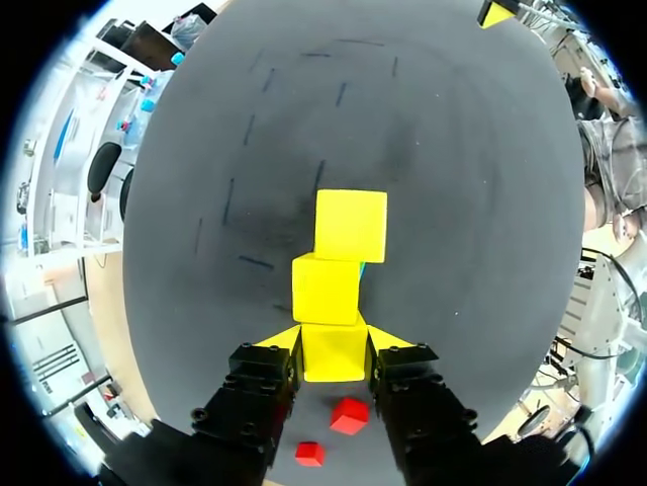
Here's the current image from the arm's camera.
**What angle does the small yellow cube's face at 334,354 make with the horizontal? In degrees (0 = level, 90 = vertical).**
8°

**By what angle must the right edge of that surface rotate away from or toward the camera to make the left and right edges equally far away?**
Turn it 1° away from the camera

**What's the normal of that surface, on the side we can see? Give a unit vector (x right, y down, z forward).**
x=-0.07, y=-0.06, z=-1.00

